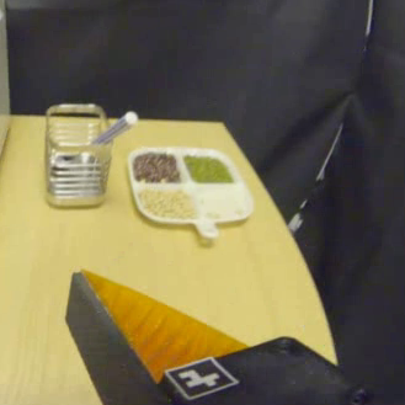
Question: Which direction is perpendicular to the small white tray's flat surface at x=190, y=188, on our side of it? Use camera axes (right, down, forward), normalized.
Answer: (0.24, -0.76, -0.61)

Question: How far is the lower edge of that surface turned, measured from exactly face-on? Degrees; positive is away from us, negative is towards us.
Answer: -53

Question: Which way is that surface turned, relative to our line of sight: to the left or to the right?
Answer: Right.

